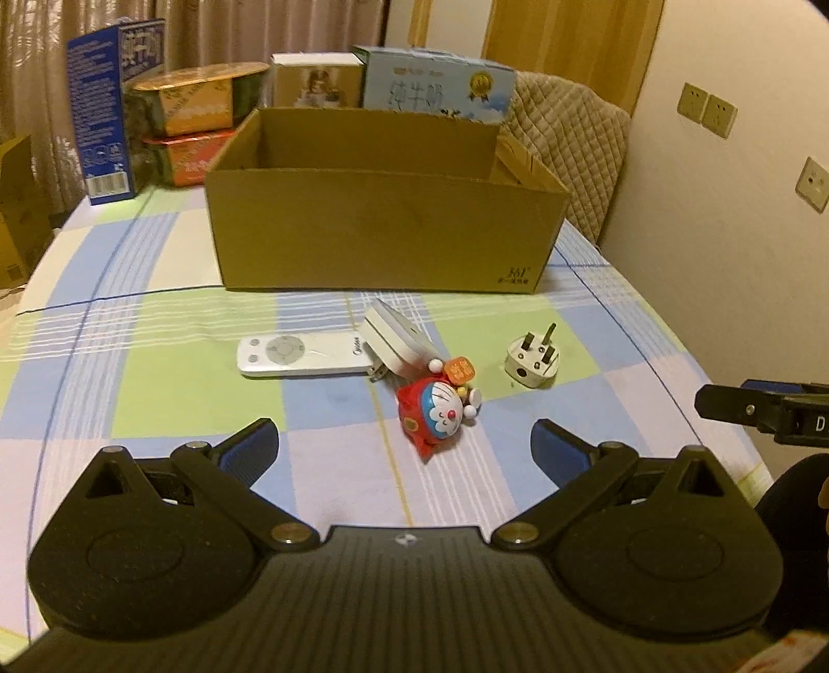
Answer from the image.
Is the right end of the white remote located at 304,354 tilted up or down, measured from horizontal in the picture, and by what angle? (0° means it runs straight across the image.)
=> 2 deg up
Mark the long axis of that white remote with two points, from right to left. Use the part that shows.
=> 372,351 and 236,357
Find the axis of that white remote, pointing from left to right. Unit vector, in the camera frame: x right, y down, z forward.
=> [0.97, -0.04, 0.25]
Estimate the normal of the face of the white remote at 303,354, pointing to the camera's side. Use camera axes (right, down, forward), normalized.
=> [0.16, -0.66, -0.73]
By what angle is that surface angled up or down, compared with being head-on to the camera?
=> 39 deg up
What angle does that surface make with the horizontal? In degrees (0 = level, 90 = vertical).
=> 1 deg
